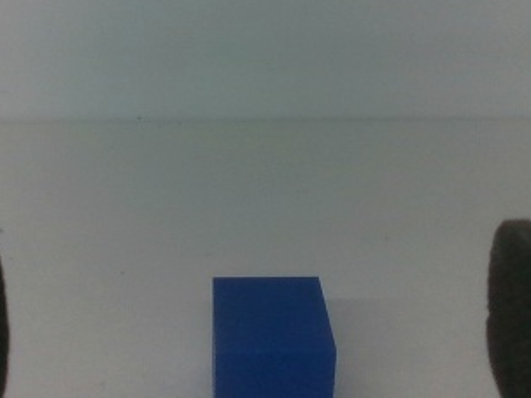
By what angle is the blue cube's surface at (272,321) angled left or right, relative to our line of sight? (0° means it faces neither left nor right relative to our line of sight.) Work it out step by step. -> Normal (right, down, forward): (0.02, -0.84, -0.54)
Result: right by 2 deg
